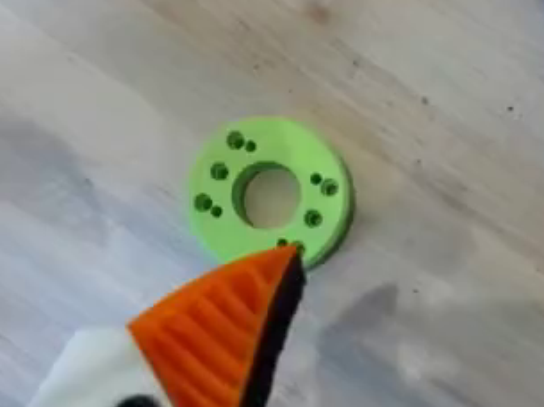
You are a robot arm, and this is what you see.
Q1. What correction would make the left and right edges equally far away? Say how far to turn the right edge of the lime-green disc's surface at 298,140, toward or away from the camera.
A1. turn it away from the camera by 10°

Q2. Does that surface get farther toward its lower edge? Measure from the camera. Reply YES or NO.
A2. NO

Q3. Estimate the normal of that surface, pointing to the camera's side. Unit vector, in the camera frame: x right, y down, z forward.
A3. x=-0.22, y=-0.16, z=-0.96

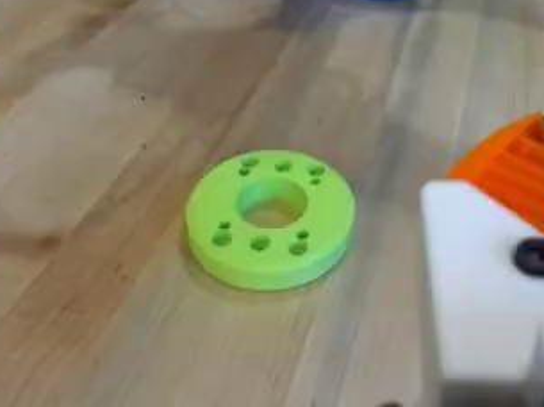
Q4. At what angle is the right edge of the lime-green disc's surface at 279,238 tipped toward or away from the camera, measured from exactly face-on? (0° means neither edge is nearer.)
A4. 0°

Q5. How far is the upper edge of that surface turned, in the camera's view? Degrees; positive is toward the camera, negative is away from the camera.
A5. -41

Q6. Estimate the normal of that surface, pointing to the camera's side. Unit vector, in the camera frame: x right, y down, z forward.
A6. x=-0.01, y=-0.69, z=-0.72

